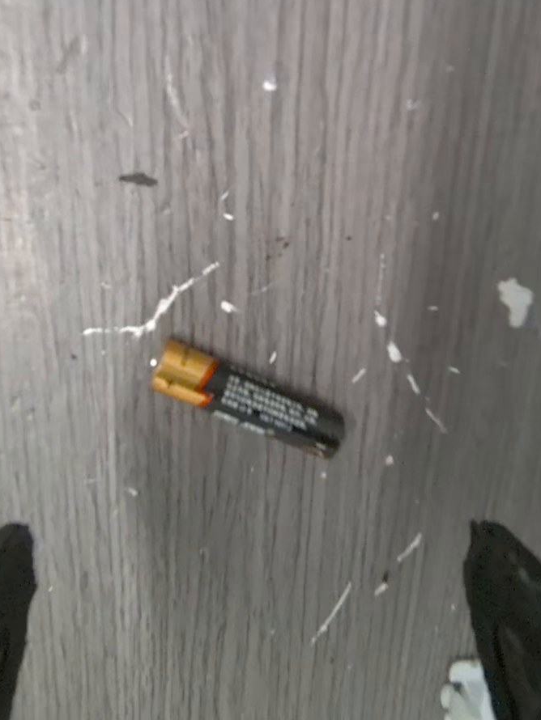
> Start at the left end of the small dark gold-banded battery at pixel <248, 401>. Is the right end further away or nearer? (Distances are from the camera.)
Further away.
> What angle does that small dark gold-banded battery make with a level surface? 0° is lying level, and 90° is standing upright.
4 deg.
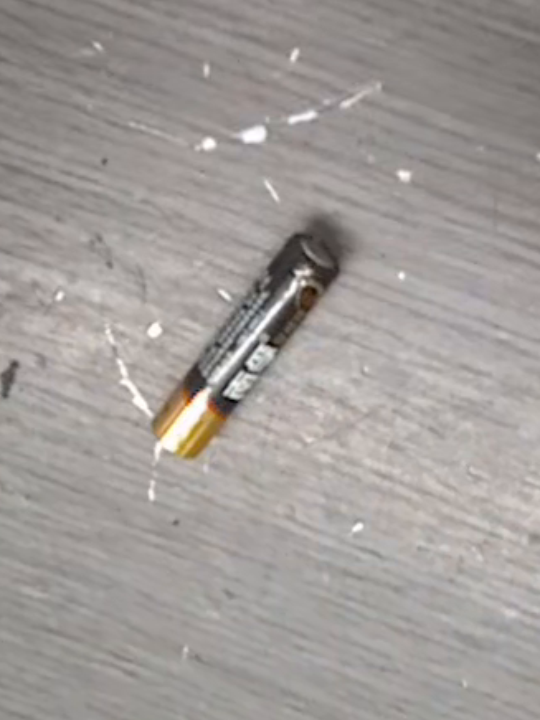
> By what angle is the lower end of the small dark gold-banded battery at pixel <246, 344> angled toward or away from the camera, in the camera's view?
Away from the camera by 21 deg.
